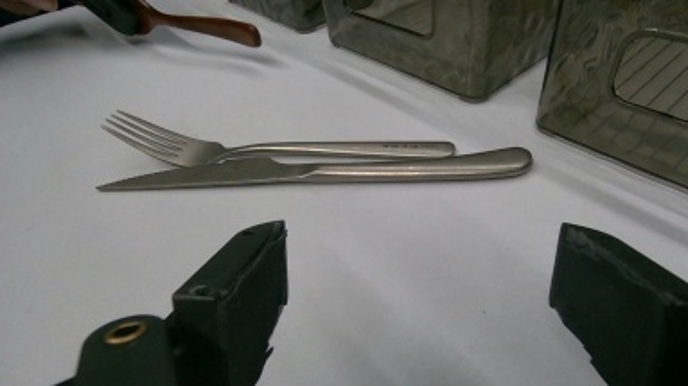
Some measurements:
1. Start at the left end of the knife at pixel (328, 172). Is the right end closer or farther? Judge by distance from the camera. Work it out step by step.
Ends: right (530, 167); left (96, 179)
Axis, left to right (right, down, forward): x=0.97, y=-0.02, z=-0.22
Result: closer
